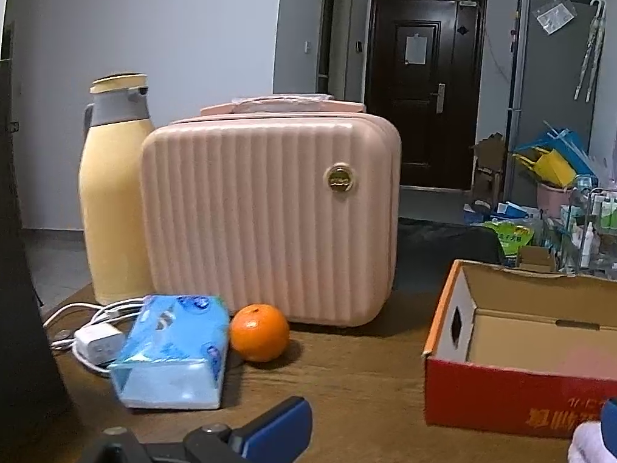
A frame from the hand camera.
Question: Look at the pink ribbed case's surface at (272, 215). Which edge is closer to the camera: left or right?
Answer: The right edge

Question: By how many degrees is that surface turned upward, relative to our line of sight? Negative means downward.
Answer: -16

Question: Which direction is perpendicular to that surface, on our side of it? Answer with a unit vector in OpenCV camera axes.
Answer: x=-0.28, y=0.29, z=-0.91

